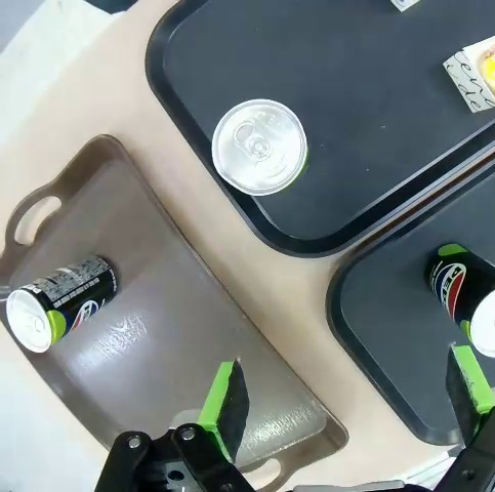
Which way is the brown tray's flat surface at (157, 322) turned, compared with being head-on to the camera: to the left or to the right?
Left.

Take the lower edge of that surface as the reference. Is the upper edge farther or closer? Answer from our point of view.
Closer.

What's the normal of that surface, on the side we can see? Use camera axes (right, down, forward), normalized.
[-0.19, 0.24, -0.95]

